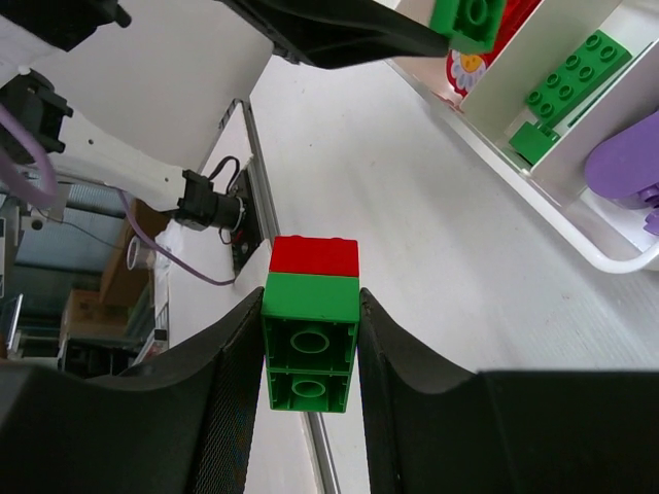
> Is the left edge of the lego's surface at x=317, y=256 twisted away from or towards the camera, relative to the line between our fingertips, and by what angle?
towards the camera by 2°
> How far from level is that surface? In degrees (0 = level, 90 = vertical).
59°
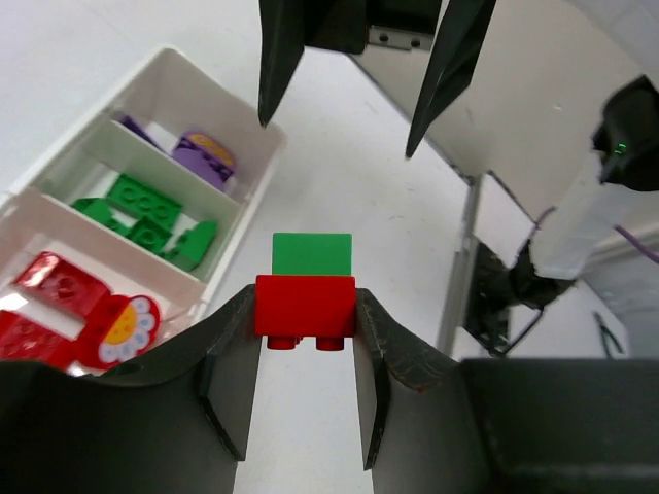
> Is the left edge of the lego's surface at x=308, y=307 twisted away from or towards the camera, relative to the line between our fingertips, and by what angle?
away from the camera by 3°
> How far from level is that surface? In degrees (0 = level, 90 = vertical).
42°
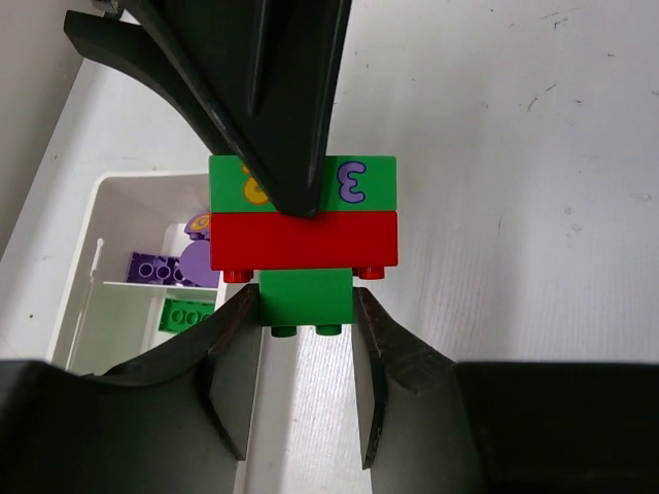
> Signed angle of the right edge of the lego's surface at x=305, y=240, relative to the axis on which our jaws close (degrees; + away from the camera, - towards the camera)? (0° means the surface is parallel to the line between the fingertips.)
7
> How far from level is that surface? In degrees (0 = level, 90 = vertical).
28°
